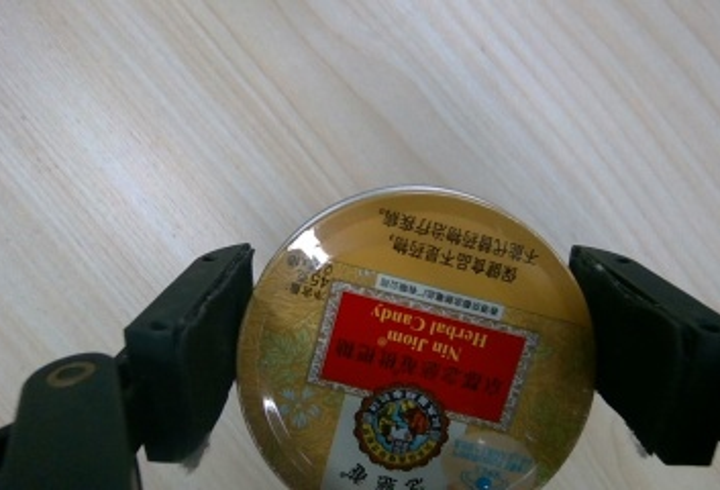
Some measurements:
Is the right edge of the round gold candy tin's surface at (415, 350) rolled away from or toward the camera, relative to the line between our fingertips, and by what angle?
away by 1°

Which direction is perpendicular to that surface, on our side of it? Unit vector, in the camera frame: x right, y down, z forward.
[-0.01, 0.05, -1.00]

